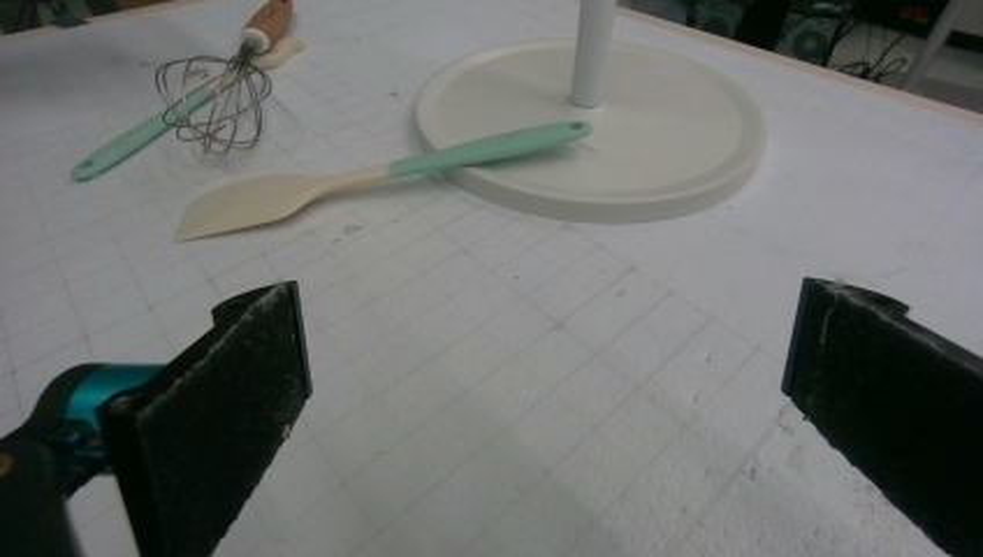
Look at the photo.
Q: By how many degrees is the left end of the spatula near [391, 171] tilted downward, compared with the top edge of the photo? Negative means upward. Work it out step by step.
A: Ends: left [169, 220]; right [590, 127]
Result: 12
